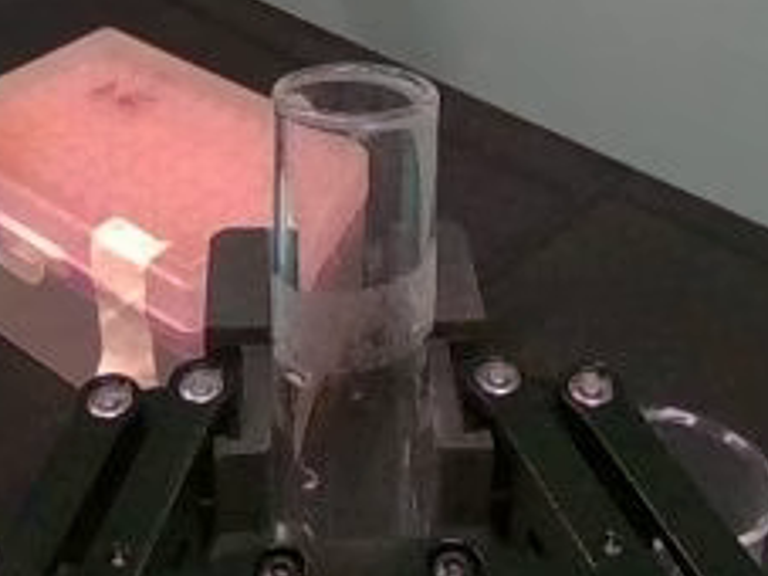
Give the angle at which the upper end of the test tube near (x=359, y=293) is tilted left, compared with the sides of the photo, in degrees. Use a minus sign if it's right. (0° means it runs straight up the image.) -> -3
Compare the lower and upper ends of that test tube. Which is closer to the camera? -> the upper end
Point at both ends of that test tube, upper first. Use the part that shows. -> (x=371, y=65) and (x=346, y=548)
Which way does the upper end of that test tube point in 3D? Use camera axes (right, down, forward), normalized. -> x=0.06, y=-0.93, z=-0.37
